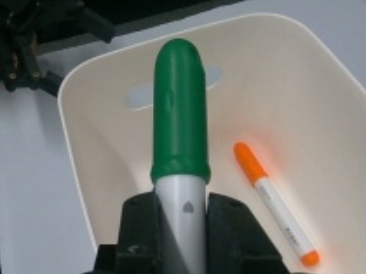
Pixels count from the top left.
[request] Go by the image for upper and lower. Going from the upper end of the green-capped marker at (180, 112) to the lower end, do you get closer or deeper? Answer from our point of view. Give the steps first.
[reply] Ends: lower (181, 181); upper (180, 38)
Axis, upper to lower (right, down, forward): (0.02, 0.89, -0.46)
Result: Closer.
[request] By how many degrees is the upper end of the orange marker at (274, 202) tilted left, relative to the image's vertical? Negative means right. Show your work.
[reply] Ends: upper (236, 143); lower (314, 264)
Result: 33
